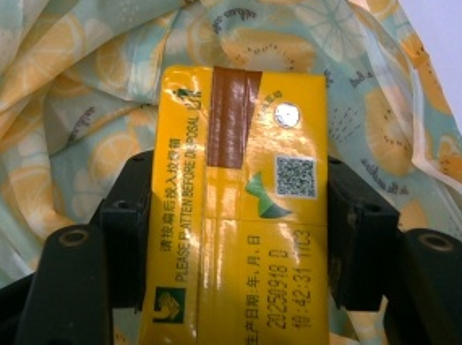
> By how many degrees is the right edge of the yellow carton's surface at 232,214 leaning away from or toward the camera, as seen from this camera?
6° away from the camera
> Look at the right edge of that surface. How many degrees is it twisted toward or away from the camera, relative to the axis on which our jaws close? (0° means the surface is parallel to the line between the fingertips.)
0°
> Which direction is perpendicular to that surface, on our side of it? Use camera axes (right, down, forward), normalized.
[0.10, -0.22, -0.97]
